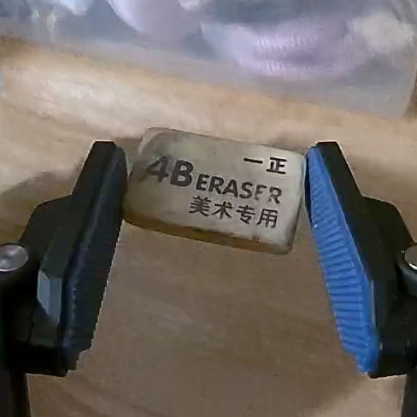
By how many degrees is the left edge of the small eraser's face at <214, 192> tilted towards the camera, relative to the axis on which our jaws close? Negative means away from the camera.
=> -5
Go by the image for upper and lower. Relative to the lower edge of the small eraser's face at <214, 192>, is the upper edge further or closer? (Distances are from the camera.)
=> Further
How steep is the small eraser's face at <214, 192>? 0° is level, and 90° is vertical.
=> 13°
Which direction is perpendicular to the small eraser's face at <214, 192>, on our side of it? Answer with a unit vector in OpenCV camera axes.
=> (-0.10, -0.31, -0.94)
